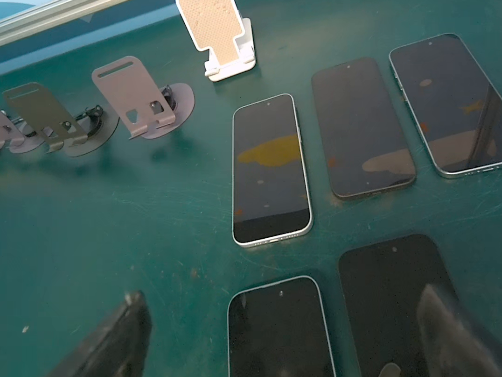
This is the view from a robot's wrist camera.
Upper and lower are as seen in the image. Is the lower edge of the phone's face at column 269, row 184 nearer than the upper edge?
yes
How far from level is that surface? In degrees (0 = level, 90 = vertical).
1°
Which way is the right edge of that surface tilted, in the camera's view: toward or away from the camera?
toward
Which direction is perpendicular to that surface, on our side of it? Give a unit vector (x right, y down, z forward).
(-0.35, -0.46, -0.82)
